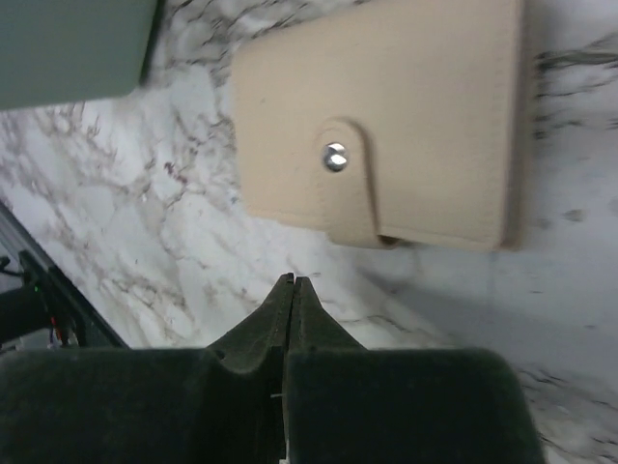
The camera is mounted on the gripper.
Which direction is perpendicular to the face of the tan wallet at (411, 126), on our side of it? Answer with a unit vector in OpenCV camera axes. [-0.64, 0.24, -0.73]
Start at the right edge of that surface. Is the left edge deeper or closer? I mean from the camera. Deeper.
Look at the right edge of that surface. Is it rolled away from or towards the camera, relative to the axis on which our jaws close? Towards the camera.
